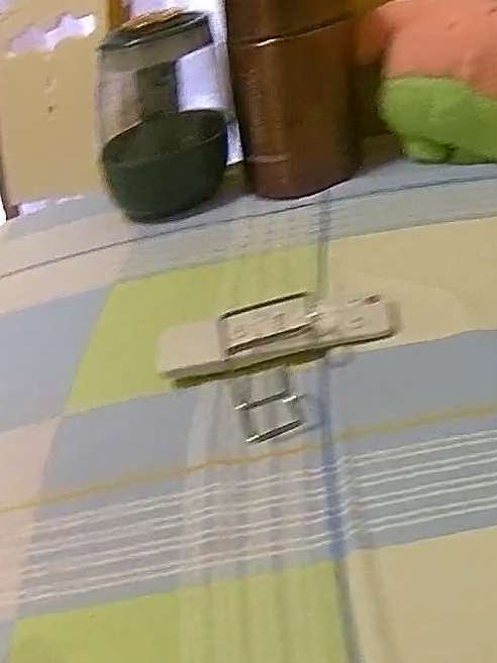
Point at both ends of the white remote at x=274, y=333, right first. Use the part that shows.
x=395, y=311 and x=156, y=359
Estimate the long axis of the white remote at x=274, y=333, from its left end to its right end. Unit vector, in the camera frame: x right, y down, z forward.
x=0.98, y=-0.17, z=-0.11
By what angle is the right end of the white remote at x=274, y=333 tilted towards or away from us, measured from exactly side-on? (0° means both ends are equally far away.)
4 degrees towards us
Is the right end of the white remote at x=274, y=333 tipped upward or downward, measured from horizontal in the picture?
upward
